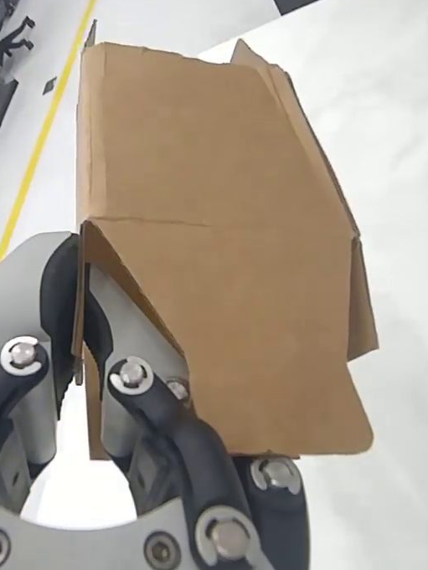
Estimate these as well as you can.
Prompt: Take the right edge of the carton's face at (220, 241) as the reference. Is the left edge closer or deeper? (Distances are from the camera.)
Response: Closer.

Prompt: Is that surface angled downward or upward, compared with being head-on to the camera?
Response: Upward.

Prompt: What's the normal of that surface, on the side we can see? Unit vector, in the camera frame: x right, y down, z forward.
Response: [0.36, -0.48, -0.80]

